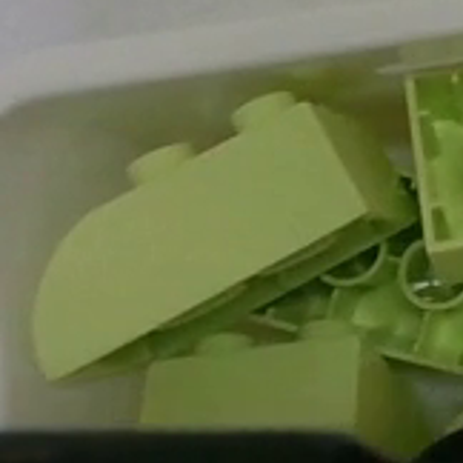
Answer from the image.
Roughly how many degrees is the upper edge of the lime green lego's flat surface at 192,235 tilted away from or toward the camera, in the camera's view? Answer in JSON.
{"direction": "away", "degrees": 2}

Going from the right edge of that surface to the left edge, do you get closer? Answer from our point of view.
no

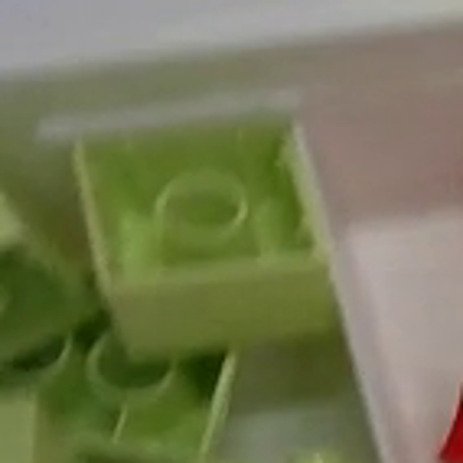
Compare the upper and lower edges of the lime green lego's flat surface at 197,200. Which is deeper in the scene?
the upper edge

